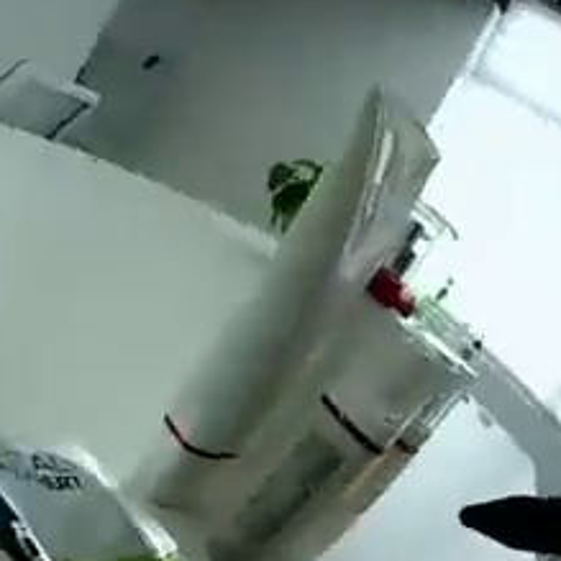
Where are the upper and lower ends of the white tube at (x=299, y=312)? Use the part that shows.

(x=420, y=115) and (x=162, y=505)

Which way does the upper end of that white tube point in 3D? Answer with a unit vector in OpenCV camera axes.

x=0.55, y=-0.83, z=-0.11

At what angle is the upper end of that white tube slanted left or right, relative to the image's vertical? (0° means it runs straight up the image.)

33° right.

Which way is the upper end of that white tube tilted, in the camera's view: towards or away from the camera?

Towards the camera.

